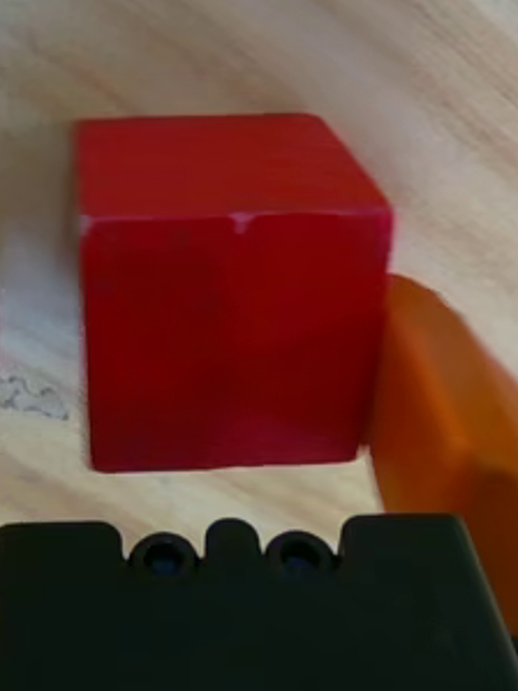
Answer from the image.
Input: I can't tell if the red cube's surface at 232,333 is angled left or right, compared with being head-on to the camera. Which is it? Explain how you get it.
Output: Normal (right, down, forward): (0.23, 0.53, -0.82)
Result: Right
